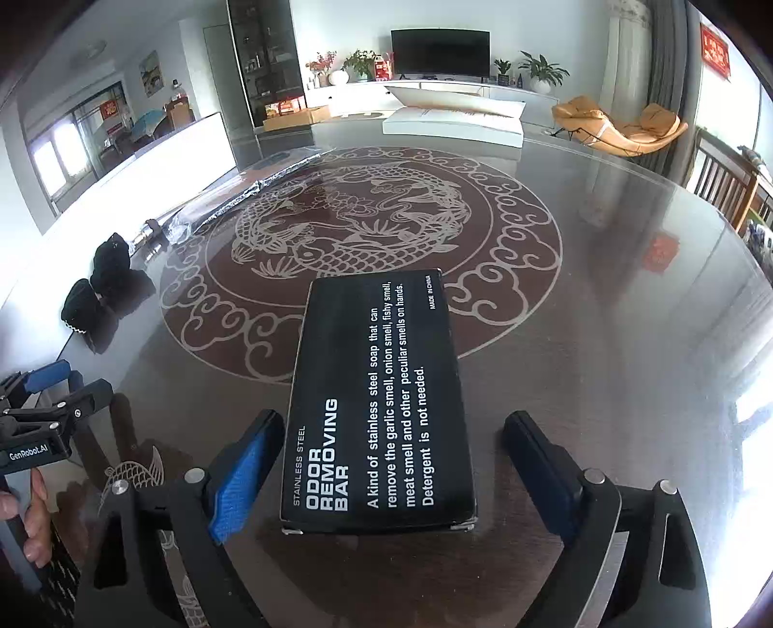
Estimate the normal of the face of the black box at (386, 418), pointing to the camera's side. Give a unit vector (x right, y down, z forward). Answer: x=-0.08, y=-0.66, z=-0.75
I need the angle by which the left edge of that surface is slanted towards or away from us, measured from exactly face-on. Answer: 5° away from us
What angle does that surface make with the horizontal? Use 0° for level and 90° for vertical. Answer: 1°
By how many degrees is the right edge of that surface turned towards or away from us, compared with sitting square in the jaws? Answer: 4° towards us
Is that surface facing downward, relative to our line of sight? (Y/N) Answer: N
